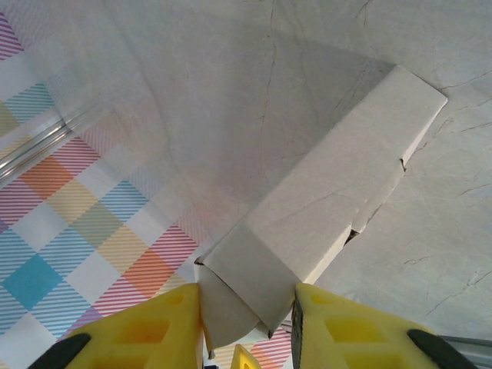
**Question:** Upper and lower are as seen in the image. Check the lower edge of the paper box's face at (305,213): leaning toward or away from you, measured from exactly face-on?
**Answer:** toward me

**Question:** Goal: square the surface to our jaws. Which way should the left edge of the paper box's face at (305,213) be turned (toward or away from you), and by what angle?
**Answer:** turn it 4° away from me

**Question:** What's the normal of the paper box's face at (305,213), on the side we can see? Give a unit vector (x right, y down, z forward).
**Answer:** (0.06, -0.47, -0.88)

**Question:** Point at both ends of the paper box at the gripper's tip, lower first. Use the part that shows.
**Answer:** (198,337) and (428,84)

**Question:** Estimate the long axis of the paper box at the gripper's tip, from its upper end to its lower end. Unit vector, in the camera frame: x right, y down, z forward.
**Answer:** (-0.68, 0.63, -0.38)

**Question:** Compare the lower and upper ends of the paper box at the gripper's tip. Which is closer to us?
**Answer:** the lower end

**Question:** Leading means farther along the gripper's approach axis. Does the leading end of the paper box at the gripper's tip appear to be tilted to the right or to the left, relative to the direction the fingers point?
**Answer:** to the right

